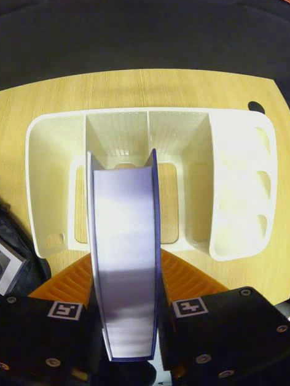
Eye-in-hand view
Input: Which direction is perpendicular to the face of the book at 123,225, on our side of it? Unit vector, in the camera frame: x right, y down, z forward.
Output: (0.09, -0.09, -0.99)
